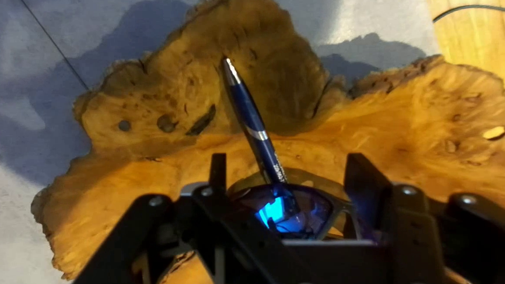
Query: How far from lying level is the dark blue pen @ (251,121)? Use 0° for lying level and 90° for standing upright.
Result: 8 deg.
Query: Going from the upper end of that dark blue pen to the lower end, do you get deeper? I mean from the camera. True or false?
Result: True.
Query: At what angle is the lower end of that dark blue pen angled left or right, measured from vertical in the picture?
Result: Right by 23 deg.
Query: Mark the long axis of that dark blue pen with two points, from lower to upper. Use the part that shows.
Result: (278,185) and (224,58)
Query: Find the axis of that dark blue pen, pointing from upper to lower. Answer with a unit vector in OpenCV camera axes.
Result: [0.33, 0.77, 0.54]
